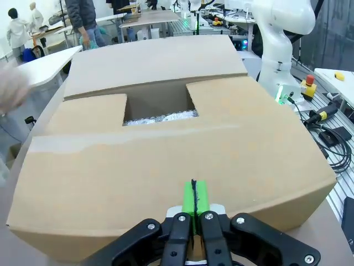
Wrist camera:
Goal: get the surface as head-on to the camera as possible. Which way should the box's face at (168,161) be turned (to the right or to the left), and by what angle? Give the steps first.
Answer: Normal (right, down, forward): (-0.03, -0.72, -0.70)
Result: turn it to the right by 4°
